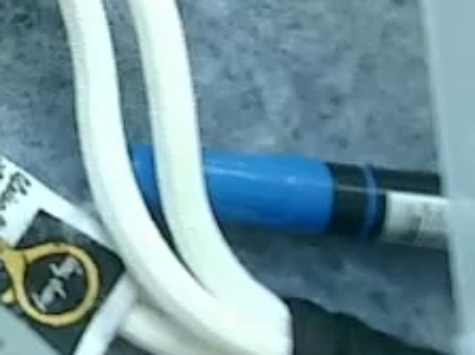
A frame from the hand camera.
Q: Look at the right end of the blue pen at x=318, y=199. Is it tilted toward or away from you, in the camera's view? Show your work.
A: Ends: right x=448, y=216; left x=200, y=184
Axis, left to right (right, down, forward): [0.96, 0.11, 0.27]
Result: Away
